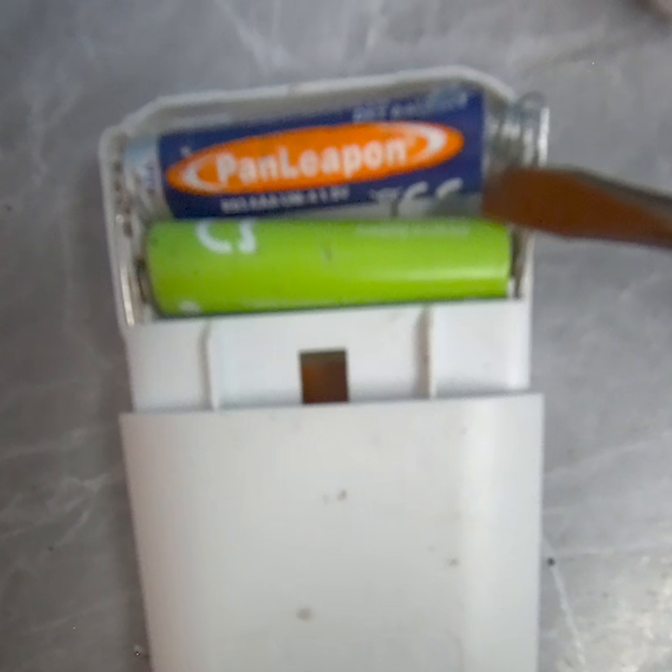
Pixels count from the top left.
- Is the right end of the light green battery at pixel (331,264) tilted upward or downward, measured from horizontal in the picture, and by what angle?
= 3° upward
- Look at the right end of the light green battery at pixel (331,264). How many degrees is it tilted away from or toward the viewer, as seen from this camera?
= 5° toward the viewer
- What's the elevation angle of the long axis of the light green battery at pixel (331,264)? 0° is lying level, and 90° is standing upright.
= 3°
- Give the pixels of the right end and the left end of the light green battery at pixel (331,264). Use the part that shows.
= (512,256) and (147,272)
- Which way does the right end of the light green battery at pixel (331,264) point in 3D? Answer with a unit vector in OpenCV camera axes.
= x=1.00, y=-0.04, z=-0.08
